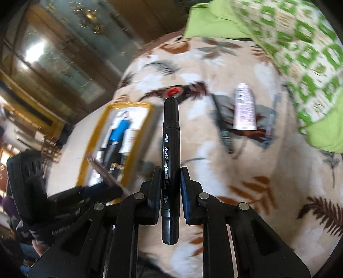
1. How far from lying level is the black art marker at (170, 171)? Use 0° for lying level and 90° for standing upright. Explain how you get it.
Ends: upper (171, 97); lower (169, 244)
Axis, lower to upper (right, down, forward): x=0.01, y=-0.95, z=0.32
Up: x=-0.47, y=-0.38, z=-0.80
Result: 6 degrees.
